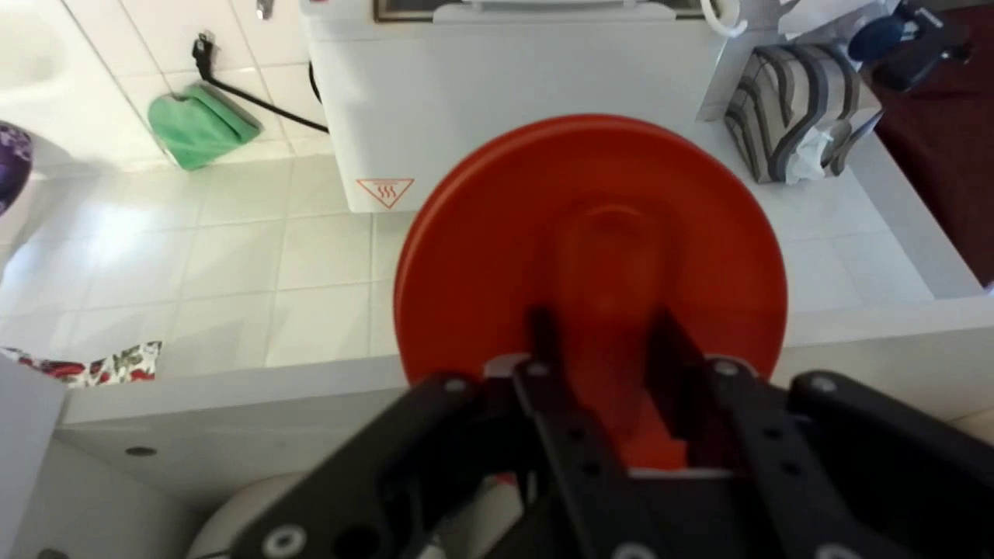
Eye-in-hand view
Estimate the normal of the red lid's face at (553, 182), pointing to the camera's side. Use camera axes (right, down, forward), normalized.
[0.05, 0.33, -0.94]
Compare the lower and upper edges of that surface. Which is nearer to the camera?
Upper.
